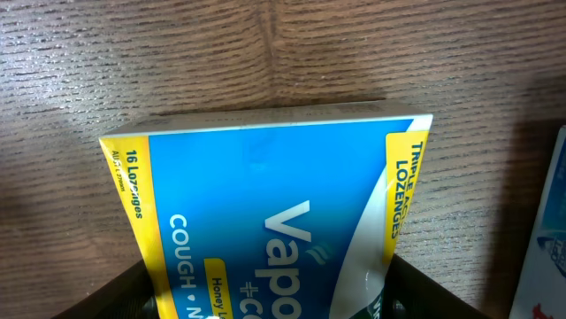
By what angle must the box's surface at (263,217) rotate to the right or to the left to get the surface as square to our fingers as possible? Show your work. Normal (right, down, forward): x=0.01, y=0.30, z=-0.96
Fingers: x=0.00, y=-0.42, z=0.91
Result: Turn it to the left by 1 degree
